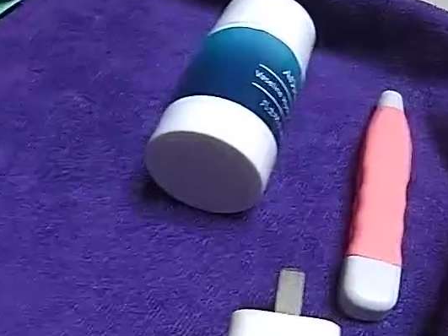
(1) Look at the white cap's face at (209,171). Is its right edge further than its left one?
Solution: No
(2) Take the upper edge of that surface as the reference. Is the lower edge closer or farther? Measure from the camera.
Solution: Farther
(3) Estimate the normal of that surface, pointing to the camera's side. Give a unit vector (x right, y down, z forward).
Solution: [-0.31, 0.71, -0.63]
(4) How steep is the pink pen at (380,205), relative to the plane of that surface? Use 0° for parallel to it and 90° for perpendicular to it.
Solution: 86°
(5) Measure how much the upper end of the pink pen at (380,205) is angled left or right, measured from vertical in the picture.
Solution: Right by 7°
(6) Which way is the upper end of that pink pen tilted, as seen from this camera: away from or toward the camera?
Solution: Away from the camera
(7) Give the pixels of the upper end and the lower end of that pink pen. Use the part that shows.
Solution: (391,90) and (364,320)
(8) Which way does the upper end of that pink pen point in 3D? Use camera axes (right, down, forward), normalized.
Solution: [0.26, -0.74, 0.62]
